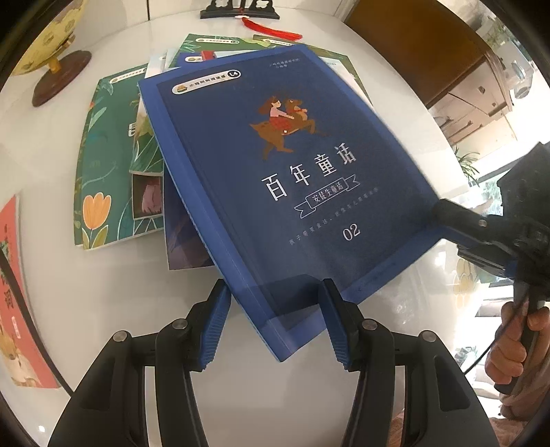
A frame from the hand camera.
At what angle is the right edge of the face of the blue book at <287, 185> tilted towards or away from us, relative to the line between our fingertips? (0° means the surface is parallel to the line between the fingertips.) Away from us by 9°.
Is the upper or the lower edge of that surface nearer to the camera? The lower edge.
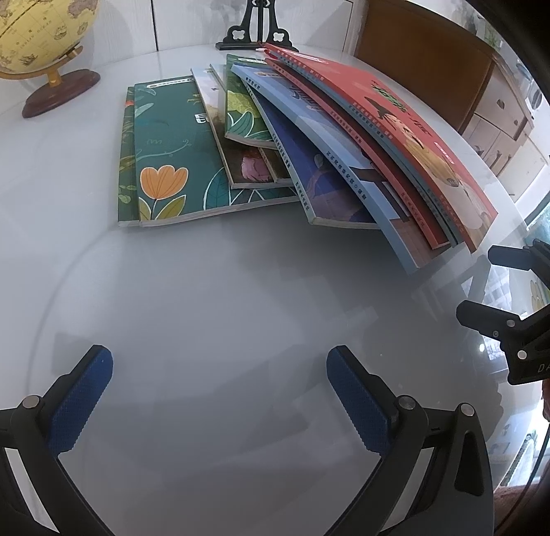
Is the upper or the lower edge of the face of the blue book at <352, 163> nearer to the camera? The lower edge.
